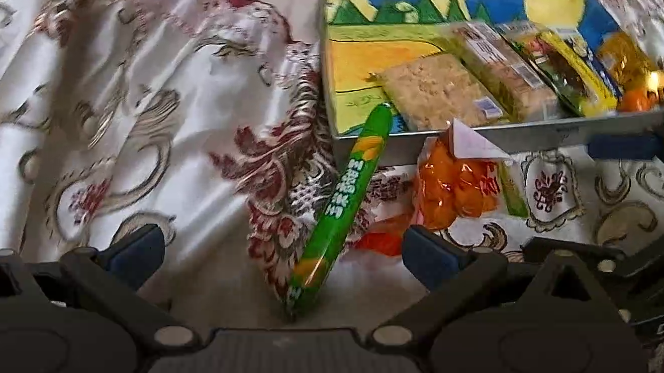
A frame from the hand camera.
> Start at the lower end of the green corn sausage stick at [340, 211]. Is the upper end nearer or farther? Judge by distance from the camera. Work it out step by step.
Ends: upper [386, 104]; lower [290, 315]
Axis, lower to upper (right, down, forward): [0.40, -0.86, 0.31]
Result: farther
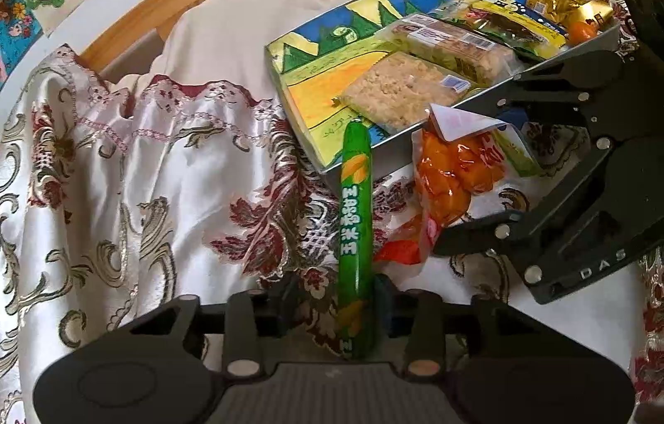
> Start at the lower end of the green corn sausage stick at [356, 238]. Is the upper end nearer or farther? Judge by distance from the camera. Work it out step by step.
Ends: upper [357, 118]; lower [352, 358]
Axis, lower to upper (right, down, forward): [0.04, -0.95, 0.30]
Result: farther
